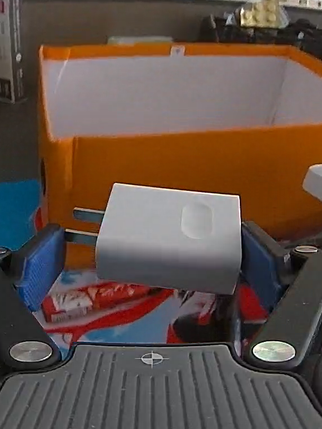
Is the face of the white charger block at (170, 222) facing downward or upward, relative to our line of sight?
upward
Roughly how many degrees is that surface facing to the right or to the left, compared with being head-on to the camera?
to the right by 3 degrees
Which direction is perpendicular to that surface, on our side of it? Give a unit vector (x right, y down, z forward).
x=0.02, y=-0.71, z=-0.70
